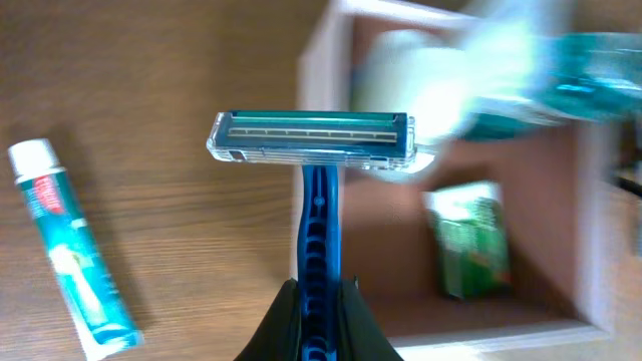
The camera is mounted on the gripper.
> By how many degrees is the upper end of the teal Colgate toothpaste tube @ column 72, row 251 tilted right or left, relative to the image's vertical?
Left by 23 degrees
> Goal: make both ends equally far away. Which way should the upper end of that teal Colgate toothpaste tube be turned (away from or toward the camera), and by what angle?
Turn it away from the camera by 5 degrees
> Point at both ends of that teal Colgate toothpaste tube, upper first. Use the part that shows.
column 26, row 140 and column 116, row 357
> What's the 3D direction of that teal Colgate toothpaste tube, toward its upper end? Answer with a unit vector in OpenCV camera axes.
x=-0.29, y=-0.95, z=-0.12
